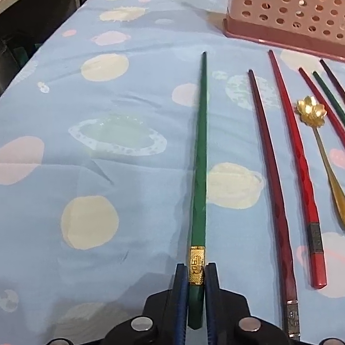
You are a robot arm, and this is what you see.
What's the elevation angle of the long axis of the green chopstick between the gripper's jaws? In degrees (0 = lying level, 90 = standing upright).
3°

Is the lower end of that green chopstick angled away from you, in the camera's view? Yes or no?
No

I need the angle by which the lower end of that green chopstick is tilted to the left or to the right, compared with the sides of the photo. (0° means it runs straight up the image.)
Left by 2°

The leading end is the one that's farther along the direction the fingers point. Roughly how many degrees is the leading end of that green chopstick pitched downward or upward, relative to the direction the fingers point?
Up by 42°

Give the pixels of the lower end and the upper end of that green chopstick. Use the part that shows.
x=194, y=328 and x=204, y=52

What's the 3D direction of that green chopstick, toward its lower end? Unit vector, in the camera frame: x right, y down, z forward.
(-0.09, 0.79, -0.61)

